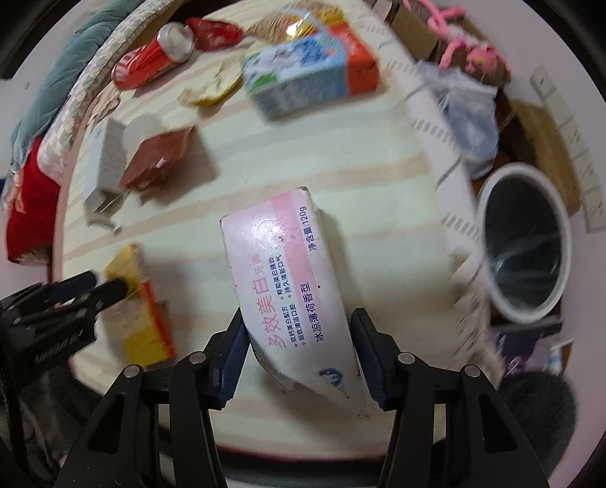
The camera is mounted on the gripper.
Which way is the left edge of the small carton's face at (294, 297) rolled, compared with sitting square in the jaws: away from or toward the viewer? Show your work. Normal (right, down, forward): [-0.16, -0.08, -0.98]
Line between the fingertips: [1.00, 0.00, 0.01]
Result: Away from the viewer
